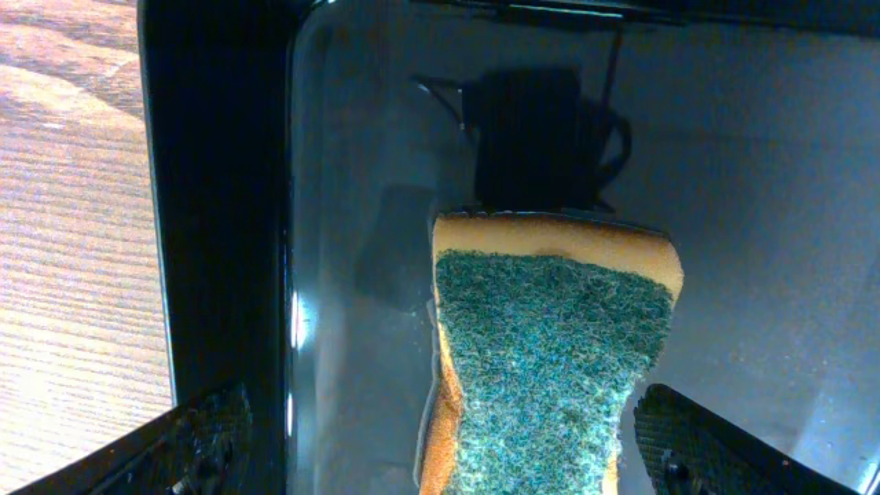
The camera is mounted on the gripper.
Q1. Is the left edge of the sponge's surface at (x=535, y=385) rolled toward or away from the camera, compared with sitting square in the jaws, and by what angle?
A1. away from the camera by 6 degrees

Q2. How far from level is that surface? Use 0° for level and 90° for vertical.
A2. 6 degrees

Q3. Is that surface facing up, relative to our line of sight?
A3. no

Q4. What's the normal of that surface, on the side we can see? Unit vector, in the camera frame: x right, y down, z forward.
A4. (-0.11, 0.19, -0.97)

